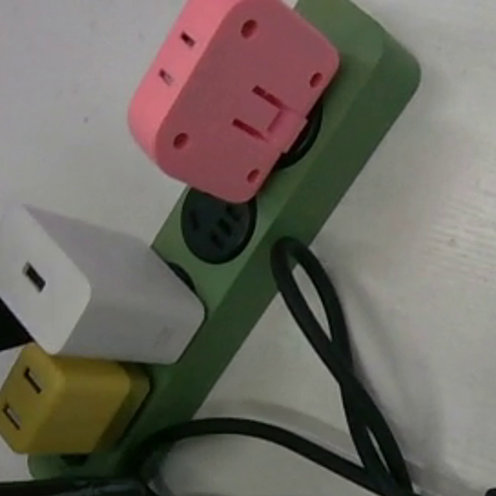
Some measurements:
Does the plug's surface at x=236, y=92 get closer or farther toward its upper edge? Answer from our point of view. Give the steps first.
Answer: Normal (right, down, forward): [0.54, 0.57, -0.63]
Result: closer
